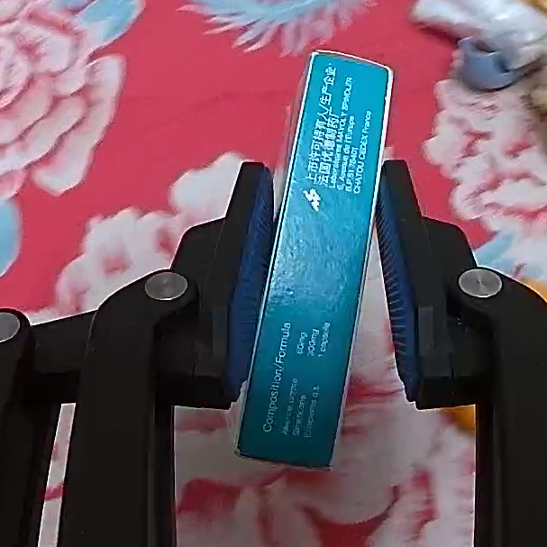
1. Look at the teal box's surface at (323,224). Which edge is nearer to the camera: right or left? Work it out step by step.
Normal (right, down, forward): (0.09, -0.16, -0.98)
Result: left
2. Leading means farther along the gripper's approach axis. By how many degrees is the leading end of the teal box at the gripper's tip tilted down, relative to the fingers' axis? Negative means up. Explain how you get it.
Ends: upper (352,54); lower (284,464)
Axis, lower to upper (right, down, forward): (0.19, -0.97, 0.17)
Fingers: (0.08, -0.64, 0.76)
Result: -40
